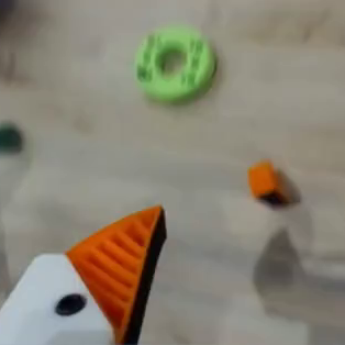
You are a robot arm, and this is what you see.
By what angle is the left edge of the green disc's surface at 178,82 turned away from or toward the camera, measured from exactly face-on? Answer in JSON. {"direction": "away", "degrees": 24}
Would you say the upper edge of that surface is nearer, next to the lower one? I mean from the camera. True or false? False
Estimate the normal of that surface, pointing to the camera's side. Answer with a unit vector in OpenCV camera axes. (-0.38, -0.23, -0.89)
